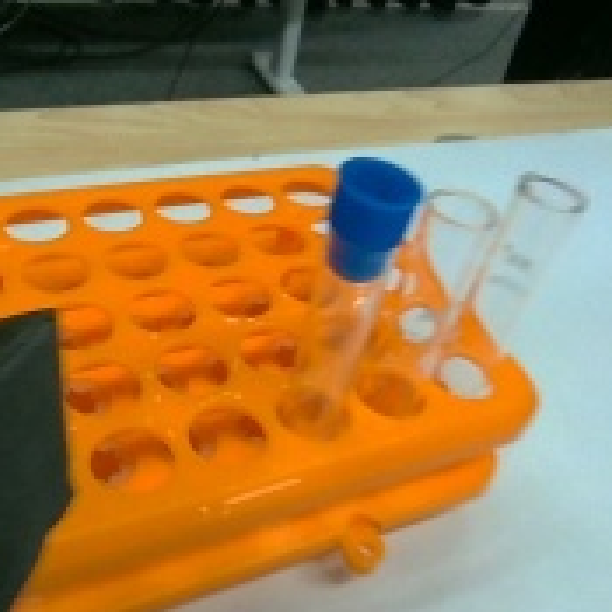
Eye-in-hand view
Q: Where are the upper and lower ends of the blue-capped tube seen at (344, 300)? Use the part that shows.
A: (383, 161) and (306, 435)
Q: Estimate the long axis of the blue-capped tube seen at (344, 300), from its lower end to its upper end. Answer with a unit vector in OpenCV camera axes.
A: [0.15, -0.67, -0.72]
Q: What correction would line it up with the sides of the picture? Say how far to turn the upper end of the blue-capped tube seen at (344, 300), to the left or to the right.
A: Turn it 16° to the left
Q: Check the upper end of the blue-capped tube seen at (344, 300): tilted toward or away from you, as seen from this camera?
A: Toward me
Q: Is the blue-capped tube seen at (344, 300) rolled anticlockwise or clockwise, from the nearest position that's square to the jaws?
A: Clockwise
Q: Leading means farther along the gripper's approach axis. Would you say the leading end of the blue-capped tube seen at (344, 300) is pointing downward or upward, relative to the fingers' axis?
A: Downward
